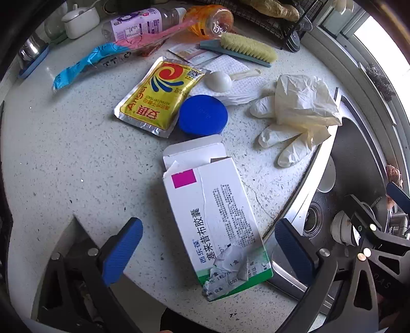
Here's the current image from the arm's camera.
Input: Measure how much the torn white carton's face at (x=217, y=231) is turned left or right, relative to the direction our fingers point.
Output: Right by 5 degrees
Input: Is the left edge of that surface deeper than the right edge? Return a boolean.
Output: False
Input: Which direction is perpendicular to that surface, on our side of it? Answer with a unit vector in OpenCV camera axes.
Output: x=0.07, y=-0.28, z=-0.96
